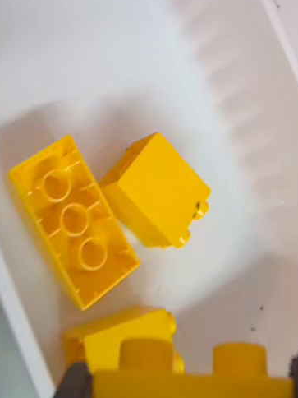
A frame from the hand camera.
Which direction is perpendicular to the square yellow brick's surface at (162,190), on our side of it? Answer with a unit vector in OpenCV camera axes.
x=0.43, y=-0.08, z=-0.90
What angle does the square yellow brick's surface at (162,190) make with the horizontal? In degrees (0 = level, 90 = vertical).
2 degrees
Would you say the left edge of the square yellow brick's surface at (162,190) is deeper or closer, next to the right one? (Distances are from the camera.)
closer
